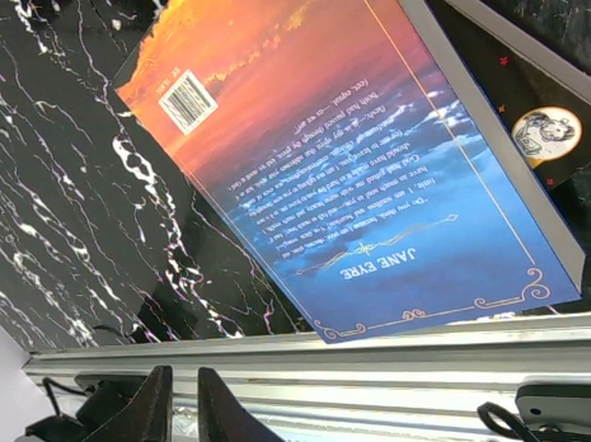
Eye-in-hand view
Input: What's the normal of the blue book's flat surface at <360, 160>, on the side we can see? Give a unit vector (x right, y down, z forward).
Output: [-0.42, 0.55, -0.72]
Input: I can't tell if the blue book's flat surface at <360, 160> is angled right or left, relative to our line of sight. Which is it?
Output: left
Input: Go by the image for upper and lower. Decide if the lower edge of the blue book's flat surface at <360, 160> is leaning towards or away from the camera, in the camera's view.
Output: away from the camera
